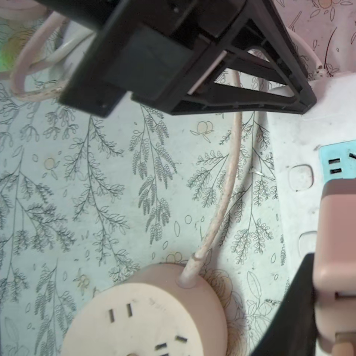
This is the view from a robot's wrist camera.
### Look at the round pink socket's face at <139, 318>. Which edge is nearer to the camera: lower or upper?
upper

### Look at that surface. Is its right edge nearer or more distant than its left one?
nearer

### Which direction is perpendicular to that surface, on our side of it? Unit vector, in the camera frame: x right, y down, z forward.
(-0.60, 0.08, -0.80)

